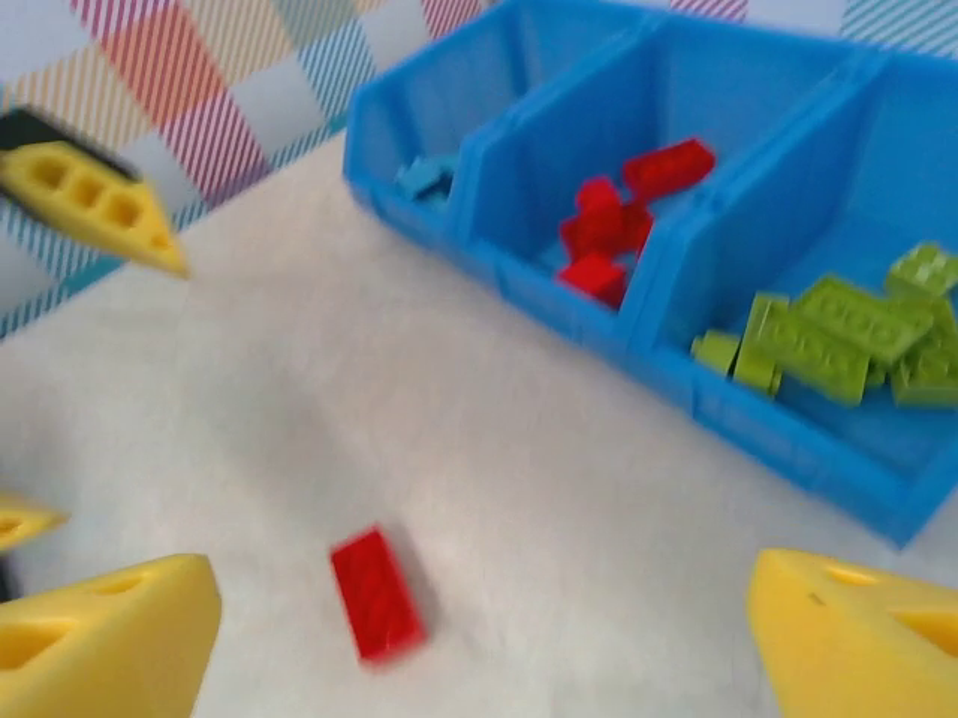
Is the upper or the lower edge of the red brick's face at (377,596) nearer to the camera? Lower
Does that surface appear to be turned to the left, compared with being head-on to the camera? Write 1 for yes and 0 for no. 1
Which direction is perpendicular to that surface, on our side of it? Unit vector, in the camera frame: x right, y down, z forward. x=-0.19, y=-0.62, z=-0.76
